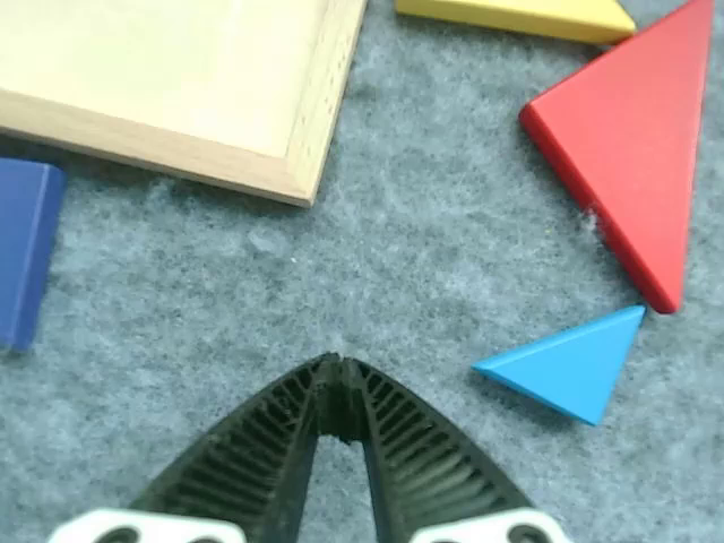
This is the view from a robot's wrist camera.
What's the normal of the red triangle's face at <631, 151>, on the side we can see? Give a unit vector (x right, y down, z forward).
(0.04, -0.15, -0.99)
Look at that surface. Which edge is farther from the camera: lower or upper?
upper
